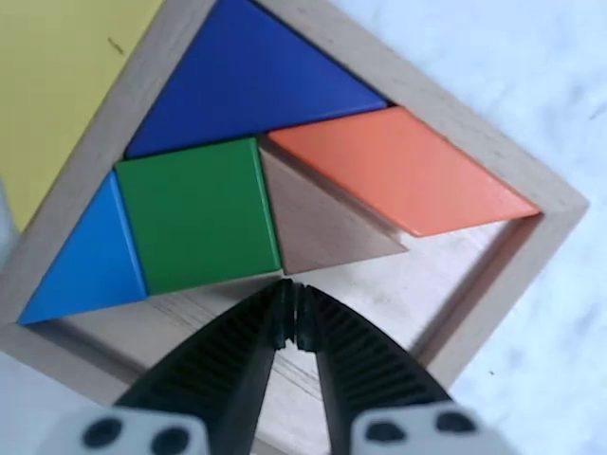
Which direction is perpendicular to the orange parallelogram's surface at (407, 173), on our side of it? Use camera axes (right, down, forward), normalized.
[0.07, 0.16, -0.98]
